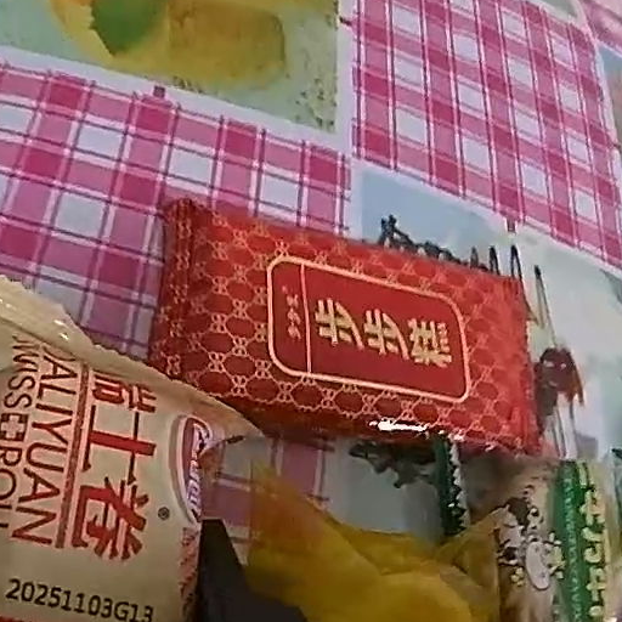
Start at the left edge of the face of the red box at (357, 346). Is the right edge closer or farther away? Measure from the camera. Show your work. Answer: Normal (right, down, forward): [0.45, -0.44, -0.78]
Result: farther away
